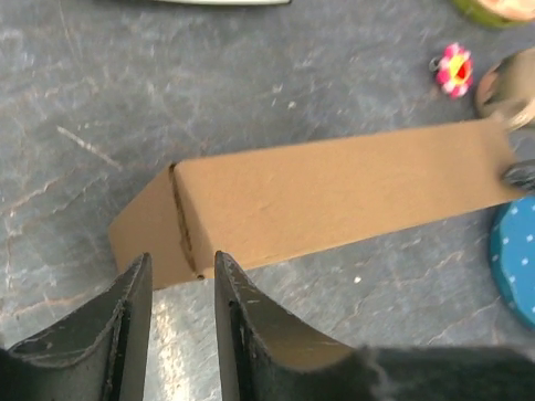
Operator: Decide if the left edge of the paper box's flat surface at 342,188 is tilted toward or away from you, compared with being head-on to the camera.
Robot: toward
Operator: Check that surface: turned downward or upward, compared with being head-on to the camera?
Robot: up
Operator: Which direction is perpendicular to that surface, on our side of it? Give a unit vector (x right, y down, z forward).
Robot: [0.49, -0.31, -0.82]
